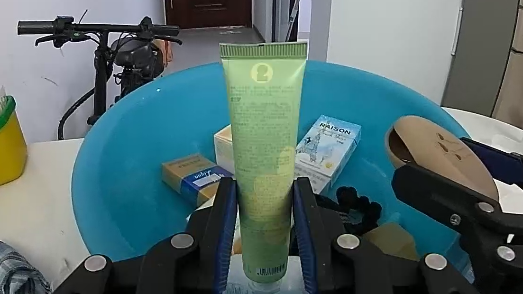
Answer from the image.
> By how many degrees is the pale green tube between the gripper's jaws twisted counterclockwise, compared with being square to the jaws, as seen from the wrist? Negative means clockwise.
1
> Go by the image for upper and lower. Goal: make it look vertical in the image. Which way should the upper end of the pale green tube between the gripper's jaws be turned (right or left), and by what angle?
Turn it 1 deg right.
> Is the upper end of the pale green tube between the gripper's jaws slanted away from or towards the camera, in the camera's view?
Towards the camera.
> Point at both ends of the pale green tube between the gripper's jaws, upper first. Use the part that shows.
(263, 43) and (266, 282)
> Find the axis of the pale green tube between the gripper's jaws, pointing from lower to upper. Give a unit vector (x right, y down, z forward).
(-0.01, -0.95, -0.32)
